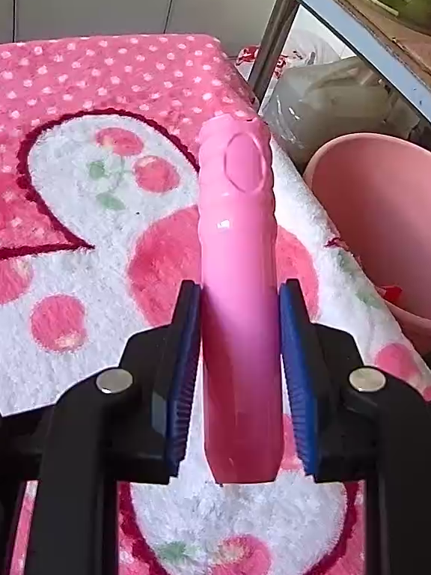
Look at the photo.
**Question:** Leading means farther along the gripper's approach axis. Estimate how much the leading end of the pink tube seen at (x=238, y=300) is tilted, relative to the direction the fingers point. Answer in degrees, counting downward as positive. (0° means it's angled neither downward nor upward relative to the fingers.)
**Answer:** -47

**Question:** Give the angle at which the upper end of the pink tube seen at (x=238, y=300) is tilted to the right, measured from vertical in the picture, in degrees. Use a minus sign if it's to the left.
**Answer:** -1

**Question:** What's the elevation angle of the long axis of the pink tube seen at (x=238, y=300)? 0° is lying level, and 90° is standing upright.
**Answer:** 18°

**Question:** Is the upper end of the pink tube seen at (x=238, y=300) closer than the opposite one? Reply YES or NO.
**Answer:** NO

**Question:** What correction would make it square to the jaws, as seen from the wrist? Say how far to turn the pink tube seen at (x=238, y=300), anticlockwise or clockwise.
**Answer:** turn it 2° clockwise

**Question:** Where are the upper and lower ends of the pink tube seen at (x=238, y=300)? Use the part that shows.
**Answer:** (x=235, y=114) and (x=242, y=483)

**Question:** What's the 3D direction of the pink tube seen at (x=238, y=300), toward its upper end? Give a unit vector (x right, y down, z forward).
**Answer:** (0.00, -0.97, 0.24)

